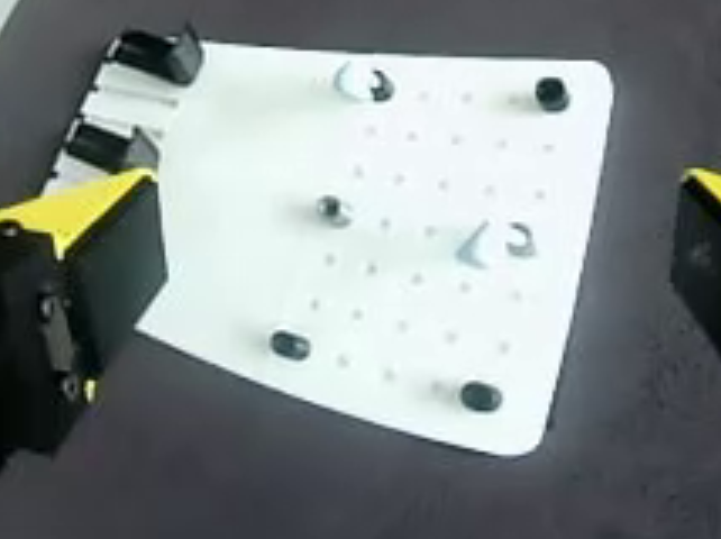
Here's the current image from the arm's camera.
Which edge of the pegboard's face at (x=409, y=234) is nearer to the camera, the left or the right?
the right edge

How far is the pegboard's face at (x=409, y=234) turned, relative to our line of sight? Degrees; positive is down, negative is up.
-19

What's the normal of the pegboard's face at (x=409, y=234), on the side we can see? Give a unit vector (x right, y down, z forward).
[-0.44, -0.25, -0.86]

